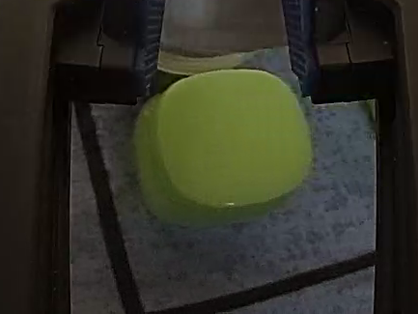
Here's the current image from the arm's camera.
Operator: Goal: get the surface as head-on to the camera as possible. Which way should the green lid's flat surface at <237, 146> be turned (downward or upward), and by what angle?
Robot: Turn it 12 degrees down
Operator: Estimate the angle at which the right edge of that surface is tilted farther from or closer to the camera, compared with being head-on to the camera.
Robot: 14 degrees farther
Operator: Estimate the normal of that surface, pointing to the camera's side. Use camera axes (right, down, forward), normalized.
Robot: x=0.21, y=-0.17, z=-0.96
